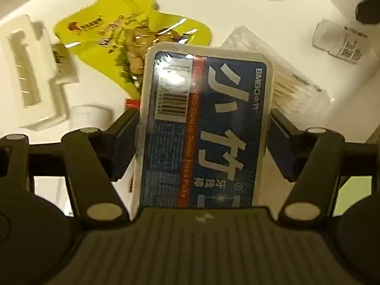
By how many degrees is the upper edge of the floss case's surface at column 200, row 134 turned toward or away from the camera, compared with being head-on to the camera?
Toward the camera by 1°.
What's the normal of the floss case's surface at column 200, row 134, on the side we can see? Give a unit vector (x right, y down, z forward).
x=-0.01, y=0.04, z=-1.00
